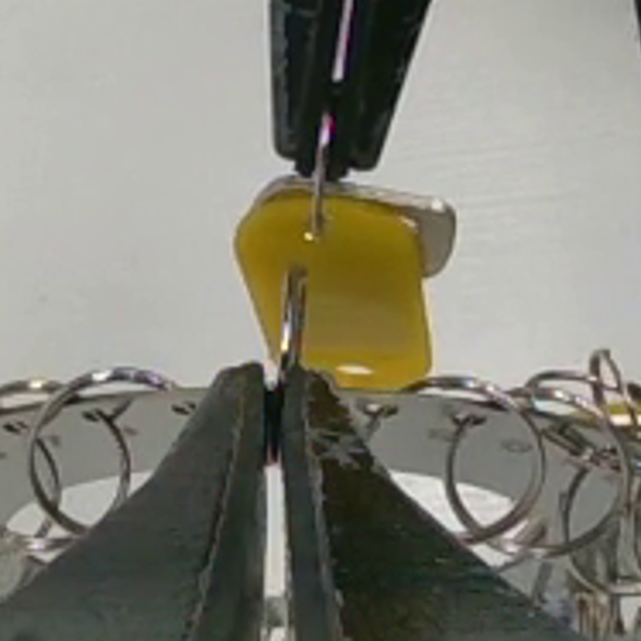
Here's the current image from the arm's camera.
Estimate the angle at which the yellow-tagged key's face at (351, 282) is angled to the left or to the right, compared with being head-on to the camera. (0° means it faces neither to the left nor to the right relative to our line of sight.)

5° right

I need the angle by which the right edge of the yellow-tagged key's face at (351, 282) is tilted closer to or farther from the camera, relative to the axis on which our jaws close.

2° farther

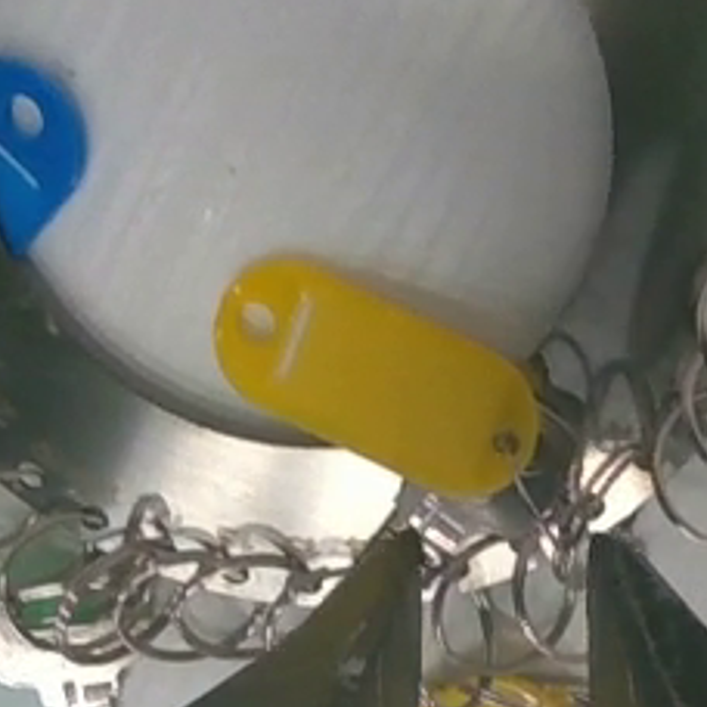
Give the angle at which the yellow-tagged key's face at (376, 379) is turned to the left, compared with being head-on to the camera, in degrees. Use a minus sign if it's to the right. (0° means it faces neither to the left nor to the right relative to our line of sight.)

17

